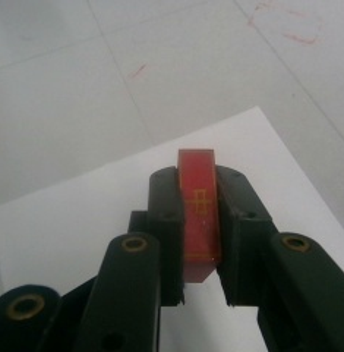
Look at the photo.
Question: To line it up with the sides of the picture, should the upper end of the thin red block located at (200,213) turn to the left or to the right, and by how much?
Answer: Turn it 3° right

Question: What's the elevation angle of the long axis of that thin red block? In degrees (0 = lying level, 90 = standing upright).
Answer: 2°

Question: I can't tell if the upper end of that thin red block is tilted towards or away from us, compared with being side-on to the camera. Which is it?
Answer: Away

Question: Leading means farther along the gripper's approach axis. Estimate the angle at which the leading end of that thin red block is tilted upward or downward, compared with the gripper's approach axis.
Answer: 44° up

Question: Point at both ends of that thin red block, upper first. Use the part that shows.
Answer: (196,148) and (204,282)

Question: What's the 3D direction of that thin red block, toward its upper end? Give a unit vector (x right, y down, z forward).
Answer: (-0.01, -0.88, 0.47)

